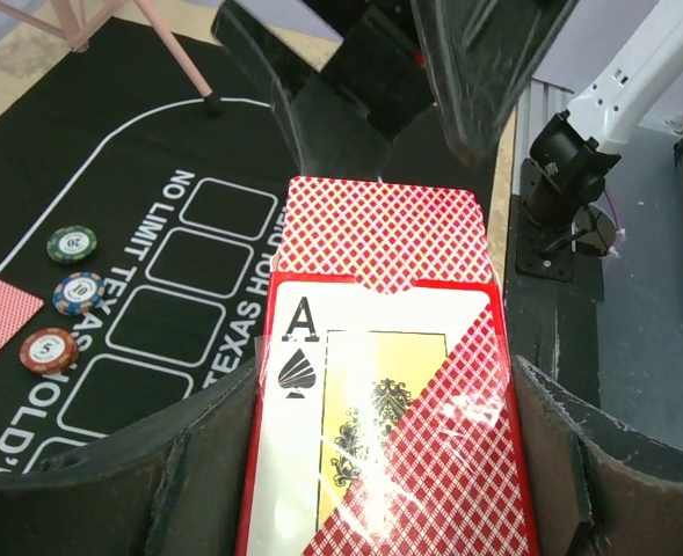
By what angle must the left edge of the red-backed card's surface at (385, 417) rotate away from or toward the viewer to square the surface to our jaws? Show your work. Normal (right, down, forward): [0.02, -0.58, -0.82]
Line between the fingertips: [0.99, 0.01, -0.14]
Result: turn it 8° away from the viewer
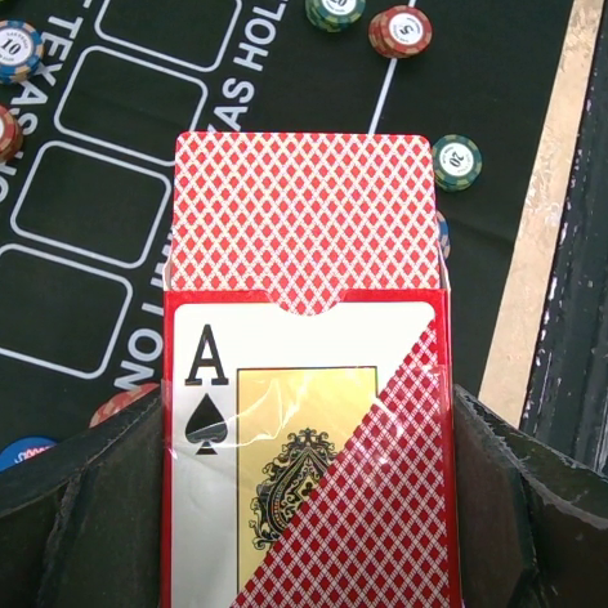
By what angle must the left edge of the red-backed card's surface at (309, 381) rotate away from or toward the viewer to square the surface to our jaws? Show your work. Normal (right, down, forward): [0.01, -0.24, -0.97]
Line between the fingertips: [1.00, 0.01, -0.06]
Result: turn it 4° away from the viewer
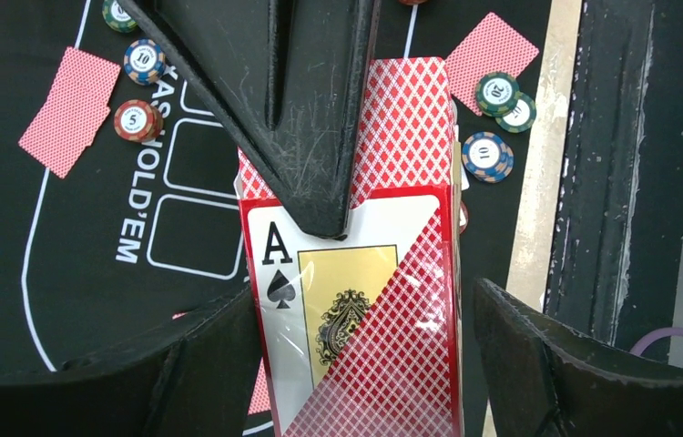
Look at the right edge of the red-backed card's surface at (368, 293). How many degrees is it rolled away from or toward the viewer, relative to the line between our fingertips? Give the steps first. Normal (right, down, forward): [-0.20, 0.10, -0.97]
Line between the fingertips: [0.99, 0.01, -0.12]
Result: 5° toward the viewer
